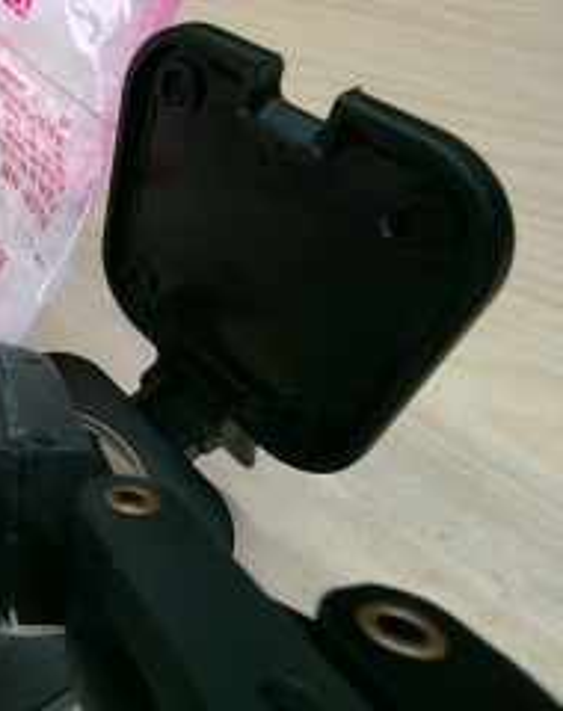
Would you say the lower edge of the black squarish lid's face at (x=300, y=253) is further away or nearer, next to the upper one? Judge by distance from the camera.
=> further away
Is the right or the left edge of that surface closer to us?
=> right
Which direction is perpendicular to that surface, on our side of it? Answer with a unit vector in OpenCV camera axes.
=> (-0.68, 0.42, -0.60)
